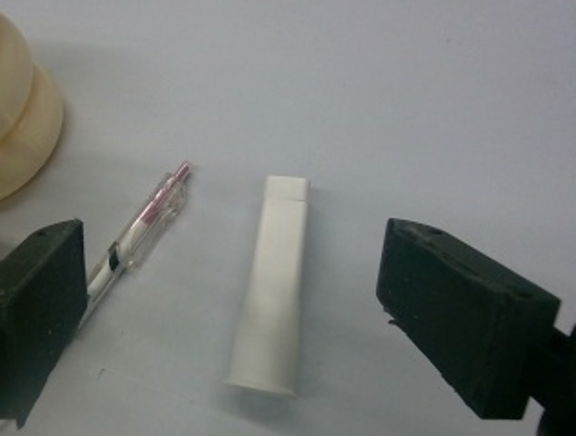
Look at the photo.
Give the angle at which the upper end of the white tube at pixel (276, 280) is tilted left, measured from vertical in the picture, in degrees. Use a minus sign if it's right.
-7
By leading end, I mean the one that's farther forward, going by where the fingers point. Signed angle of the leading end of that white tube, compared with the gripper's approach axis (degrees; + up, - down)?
49
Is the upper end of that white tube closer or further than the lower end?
further
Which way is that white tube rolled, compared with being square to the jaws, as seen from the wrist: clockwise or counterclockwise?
clockwise
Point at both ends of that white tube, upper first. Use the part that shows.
(288, 176) and (263, 391)
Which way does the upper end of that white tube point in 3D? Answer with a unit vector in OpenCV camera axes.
x=0.09, y=-0.90, z=0.43
